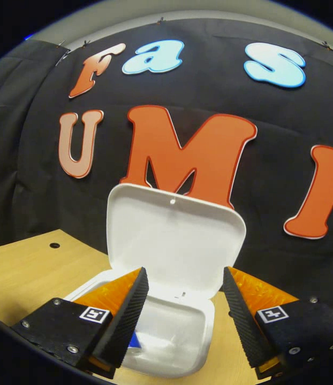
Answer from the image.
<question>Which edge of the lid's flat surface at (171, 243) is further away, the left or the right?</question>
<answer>The left edge</answer>
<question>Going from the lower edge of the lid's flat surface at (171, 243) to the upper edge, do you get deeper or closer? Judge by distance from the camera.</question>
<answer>Closer</answer>
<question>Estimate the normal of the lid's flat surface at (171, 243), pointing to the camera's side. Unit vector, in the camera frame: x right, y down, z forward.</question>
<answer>(-0.37, 0.19, -0.91)</answer>
